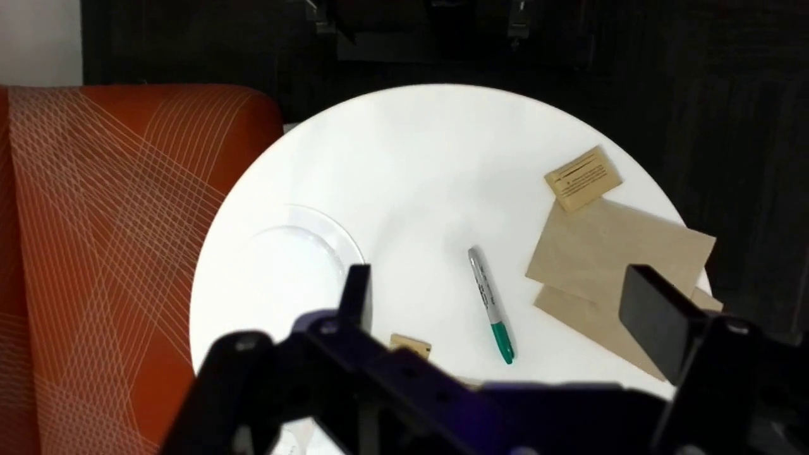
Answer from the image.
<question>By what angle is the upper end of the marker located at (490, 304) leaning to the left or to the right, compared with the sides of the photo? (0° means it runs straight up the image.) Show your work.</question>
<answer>Ends: upper (470, 248); lower (510, 363)
Result: to the left by 19°</answer>
